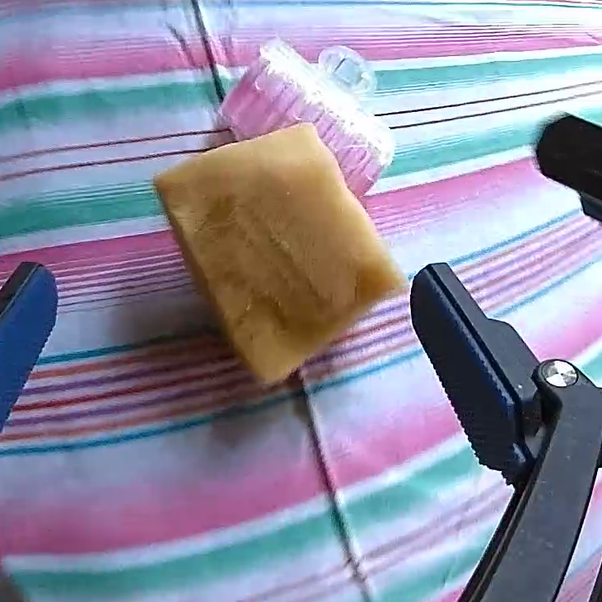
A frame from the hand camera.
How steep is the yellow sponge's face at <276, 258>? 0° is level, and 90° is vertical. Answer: 21 degrees
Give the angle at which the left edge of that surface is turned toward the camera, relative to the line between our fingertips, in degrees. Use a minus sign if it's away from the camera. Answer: 3
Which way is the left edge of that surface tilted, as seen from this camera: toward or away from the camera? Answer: toward
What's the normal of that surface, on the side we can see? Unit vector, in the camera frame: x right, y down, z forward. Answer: [0.19, 0.13, -0.97]
